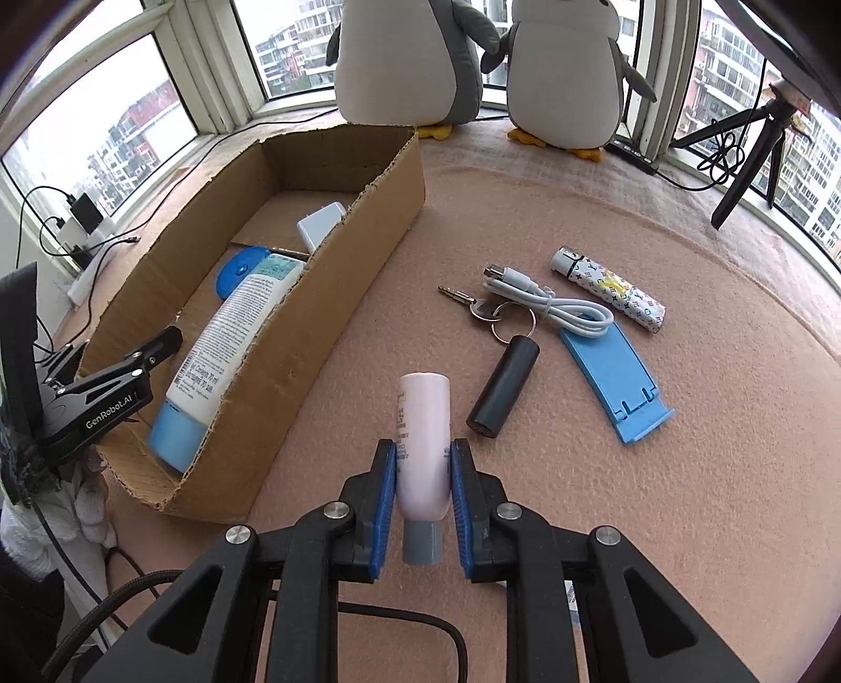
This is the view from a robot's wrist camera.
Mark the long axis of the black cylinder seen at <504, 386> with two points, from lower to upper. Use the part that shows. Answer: <479, 434> and <528, 337>
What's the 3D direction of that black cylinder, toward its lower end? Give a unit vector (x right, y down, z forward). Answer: [-0.51, 0.78, -0.36]
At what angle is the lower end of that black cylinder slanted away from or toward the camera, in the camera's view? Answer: 22 degrees toward
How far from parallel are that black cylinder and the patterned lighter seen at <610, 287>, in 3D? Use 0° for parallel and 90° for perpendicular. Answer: 80 degrees
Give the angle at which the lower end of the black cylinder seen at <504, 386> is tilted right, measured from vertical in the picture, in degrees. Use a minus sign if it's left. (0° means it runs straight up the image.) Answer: -27
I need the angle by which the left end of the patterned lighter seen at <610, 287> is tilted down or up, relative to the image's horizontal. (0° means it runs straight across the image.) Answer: 33 degrees up
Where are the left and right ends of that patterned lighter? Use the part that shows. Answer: <554, 254> and <662, 324>
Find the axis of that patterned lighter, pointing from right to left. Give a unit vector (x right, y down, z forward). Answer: [-0.75, -0.53, 0.40]
